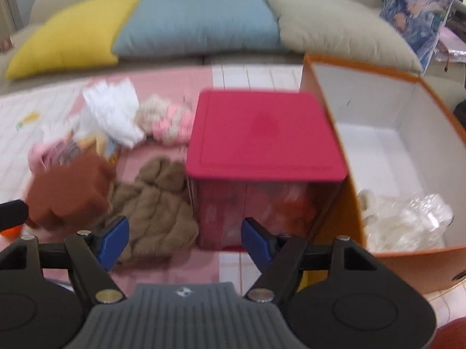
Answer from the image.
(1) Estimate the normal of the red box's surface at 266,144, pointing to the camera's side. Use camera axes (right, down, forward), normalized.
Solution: (0.03, -0.65, -0.76)
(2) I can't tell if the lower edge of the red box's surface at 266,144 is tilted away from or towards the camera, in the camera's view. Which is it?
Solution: Towards the camera
